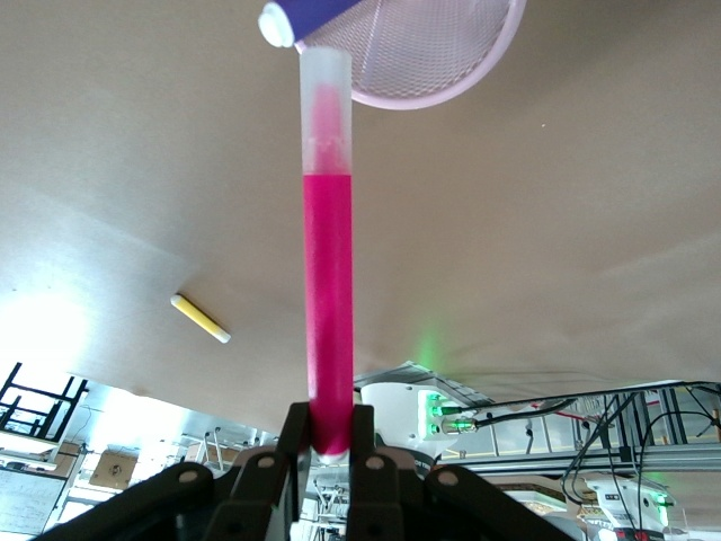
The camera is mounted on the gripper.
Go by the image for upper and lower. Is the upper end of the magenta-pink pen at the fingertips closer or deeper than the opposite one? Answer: closer
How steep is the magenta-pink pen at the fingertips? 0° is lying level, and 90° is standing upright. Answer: 46 degrees
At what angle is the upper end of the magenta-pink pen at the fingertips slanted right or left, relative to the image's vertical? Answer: left by 1 degree
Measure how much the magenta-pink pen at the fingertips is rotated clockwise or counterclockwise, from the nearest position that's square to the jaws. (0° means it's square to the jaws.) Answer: 0 degrees
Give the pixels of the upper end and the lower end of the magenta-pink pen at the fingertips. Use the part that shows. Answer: 325,47 and 333,461
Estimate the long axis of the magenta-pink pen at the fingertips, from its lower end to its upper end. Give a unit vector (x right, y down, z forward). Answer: x=-0.01, y=-0.98, z=-0.19
